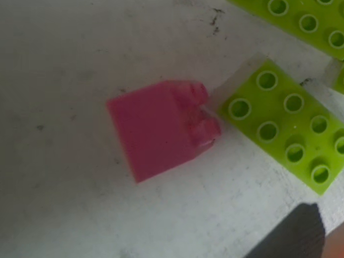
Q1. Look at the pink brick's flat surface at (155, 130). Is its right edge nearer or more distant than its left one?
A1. Nearer

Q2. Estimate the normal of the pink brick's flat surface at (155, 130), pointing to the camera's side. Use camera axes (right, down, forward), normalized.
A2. [-0.28, 0.12, -0.95]

